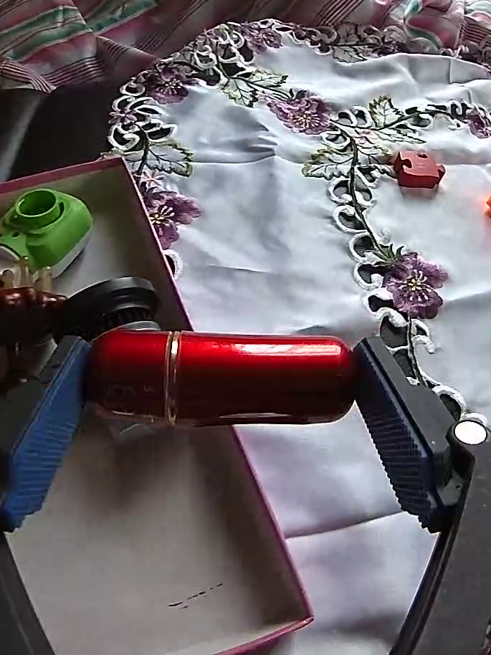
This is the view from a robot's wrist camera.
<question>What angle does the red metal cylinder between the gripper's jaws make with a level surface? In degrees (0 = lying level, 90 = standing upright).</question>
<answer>0 degrees</answer>
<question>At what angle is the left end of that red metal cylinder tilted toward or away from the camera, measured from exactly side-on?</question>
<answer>2 degrees toward</answer>
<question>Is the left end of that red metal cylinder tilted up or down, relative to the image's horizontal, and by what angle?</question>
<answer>2 degrees up</answer>
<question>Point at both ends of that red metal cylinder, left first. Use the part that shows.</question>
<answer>(86, 370) and (355, 380)</answer>
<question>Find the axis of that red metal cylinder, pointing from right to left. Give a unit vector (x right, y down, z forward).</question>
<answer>x=-1.00, y=-0.03, z=-0.08</answer>
